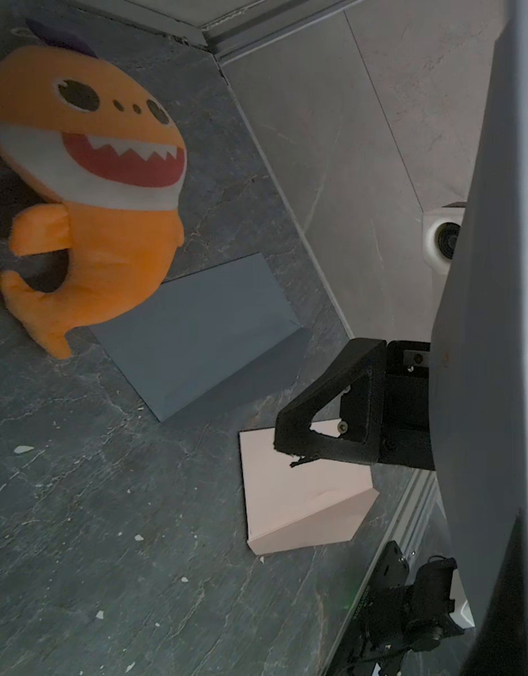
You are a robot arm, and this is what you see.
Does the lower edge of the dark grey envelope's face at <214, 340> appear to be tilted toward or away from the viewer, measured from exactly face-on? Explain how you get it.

Normal (right, down, forward): x=0.69, y=-0.27, z=-0.68
Result: Toward

